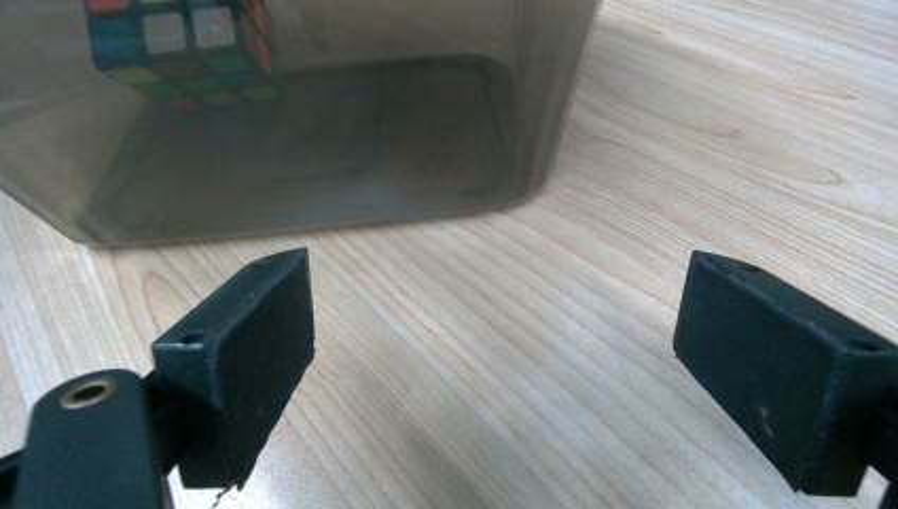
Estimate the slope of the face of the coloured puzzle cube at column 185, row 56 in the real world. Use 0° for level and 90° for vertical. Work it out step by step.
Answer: Normal (right, down, forward): (0.10, 0.84, -0.53)
Up: (-0.05, -0.62, -0.79)
Result: 84 degrees
